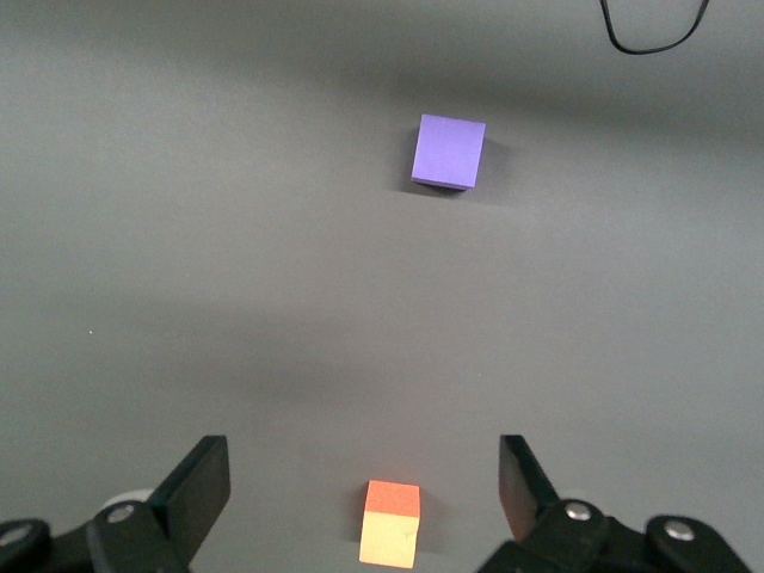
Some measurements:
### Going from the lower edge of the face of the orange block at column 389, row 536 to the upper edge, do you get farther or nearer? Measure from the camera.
Nearer

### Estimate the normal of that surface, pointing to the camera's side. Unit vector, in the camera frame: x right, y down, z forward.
(-0.05, 0.14, -0.99)

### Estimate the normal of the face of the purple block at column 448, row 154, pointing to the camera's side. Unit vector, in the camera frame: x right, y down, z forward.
(-0.05, 0.16, -0.99)

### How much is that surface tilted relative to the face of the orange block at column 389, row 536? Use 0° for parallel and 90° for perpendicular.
1 degree

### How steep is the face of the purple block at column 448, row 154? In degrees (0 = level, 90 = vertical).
1 degree

